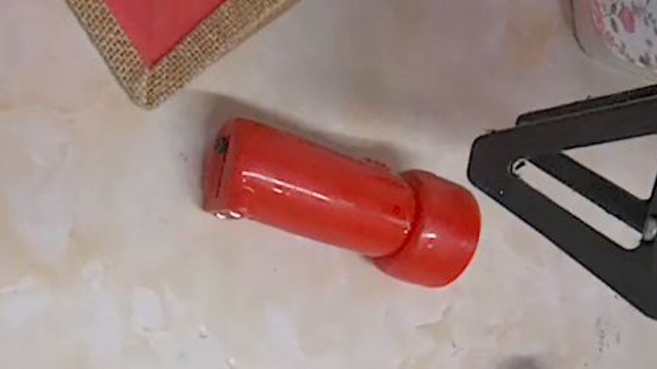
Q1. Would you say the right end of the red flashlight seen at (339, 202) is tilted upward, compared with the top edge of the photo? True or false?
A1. false

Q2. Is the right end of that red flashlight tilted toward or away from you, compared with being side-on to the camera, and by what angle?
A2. away by 33°

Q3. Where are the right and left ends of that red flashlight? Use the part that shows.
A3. (474, 249) and (207, 155)

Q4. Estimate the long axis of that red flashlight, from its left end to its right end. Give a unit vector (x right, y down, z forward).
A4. [0.81, 0.28, 0.51]

